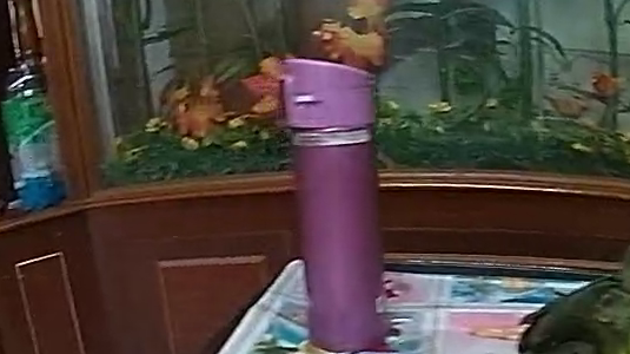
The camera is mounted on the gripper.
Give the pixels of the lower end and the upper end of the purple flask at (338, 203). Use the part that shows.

(346, 353) and (328, 55)

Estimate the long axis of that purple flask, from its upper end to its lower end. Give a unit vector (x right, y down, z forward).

(0.06, 0.98, 0.19)

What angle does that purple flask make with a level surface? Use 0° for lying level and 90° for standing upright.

86°

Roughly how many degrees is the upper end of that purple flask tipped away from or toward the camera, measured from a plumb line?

3° toward

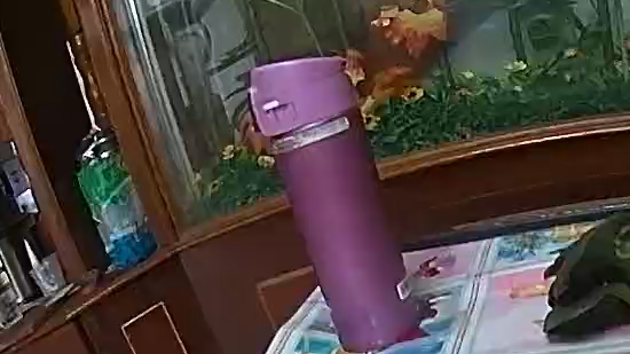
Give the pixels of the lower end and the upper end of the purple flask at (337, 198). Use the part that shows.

(385, 347) and (294, 52)

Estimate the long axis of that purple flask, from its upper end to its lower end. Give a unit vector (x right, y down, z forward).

(0.32, 0.93, 0.15)

